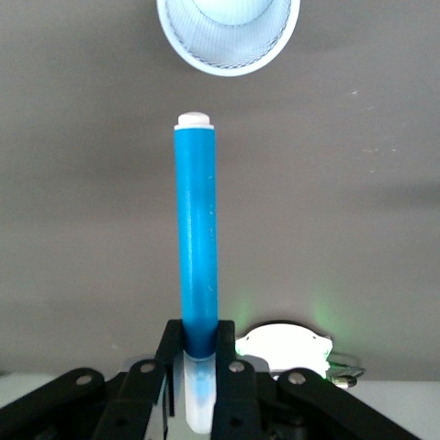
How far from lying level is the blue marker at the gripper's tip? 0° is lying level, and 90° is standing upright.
33°
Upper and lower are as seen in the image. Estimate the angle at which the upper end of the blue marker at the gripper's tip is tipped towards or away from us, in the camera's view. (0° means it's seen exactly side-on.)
15° towards
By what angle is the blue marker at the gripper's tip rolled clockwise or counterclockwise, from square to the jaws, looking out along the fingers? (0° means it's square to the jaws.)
0°
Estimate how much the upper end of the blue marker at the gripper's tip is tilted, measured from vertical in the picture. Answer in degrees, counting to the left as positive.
2
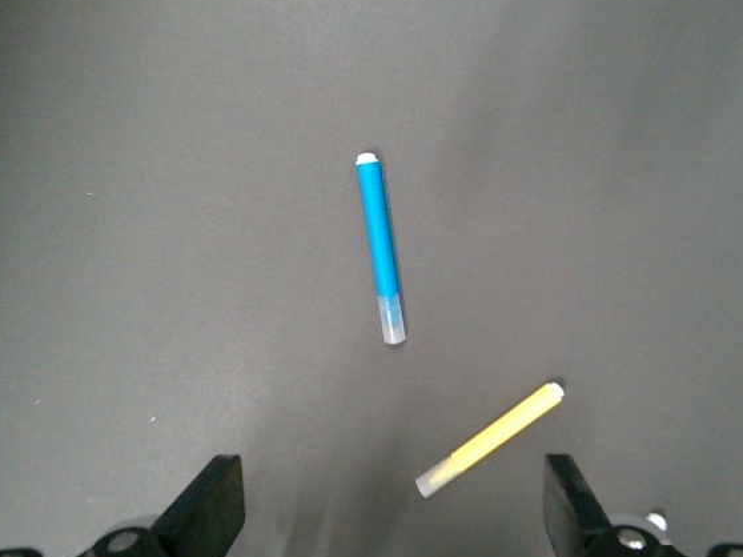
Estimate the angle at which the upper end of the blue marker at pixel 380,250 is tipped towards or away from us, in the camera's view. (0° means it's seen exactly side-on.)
7° towards
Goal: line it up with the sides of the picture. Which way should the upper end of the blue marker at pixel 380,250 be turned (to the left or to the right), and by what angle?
Turn it 9° right
